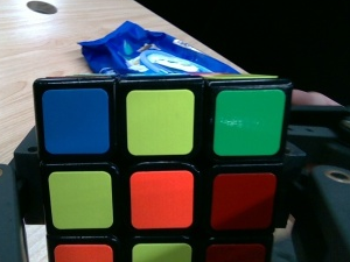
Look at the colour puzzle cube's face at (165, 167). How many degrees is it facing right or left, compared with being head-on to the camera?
Right by 8°.
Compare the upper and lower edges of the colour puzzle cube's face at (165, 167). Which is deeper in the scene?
The lower edge.
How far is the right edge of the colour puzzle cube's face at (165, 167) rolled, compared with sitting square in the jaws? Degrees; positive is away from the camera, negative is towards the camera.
-2
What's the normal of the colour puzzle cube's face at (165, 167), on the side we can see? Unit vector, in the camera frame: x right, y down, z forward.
x=0.18, y=0.22, z=-0.96
